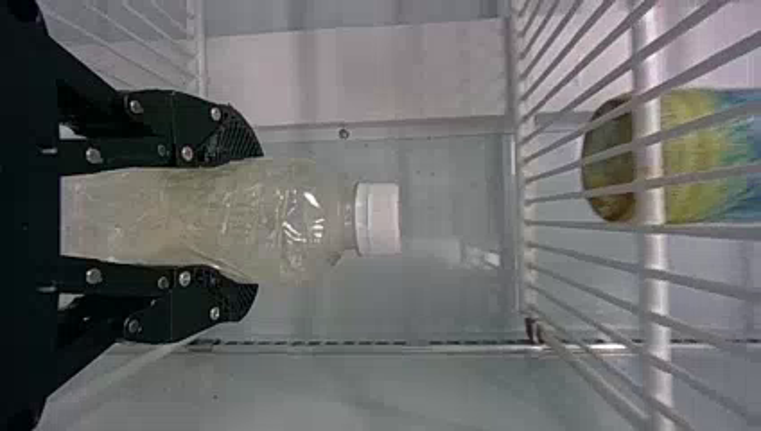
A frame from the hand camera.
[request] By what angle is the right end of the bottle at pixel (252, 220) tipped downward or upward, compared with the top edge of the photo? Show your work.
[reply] Ends: right (399, 221); left (62, 218)
Result: Down by 1 deg.
